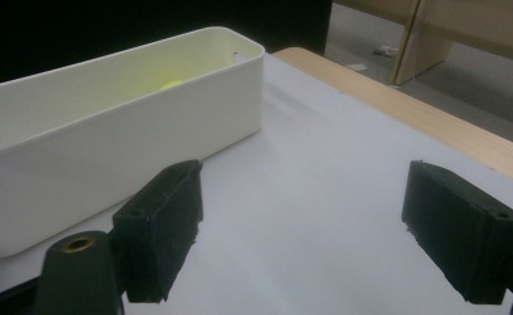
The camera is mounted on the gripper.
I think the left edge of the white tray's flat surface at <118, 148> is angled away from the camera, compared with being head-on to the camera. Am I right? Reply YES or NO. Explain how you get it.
Normal (right, down, forward): [0.62, 0.53, -0.58]
Result: NO

